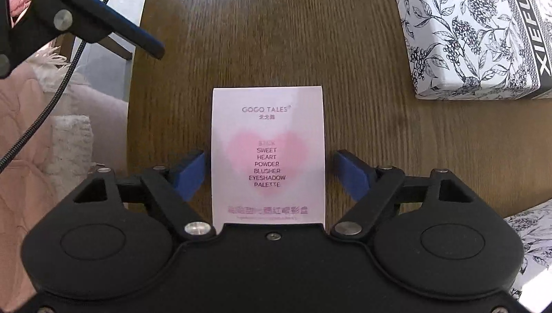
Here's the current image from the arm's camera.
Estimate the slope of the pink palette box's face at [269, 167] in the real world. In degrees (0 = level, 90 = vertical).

2°

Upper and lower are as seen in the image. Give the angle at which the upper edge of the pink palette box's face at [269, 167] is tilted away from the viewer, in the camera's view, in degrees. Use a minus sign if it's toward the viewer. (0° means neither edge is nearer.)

-2

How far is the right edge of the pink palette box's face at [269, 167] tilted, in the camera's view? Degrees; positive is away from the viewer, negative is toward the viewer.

-1

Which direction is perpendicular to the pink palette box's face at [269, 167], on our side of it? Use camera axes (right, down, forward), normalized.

[0.00, -0.01, -1.00]

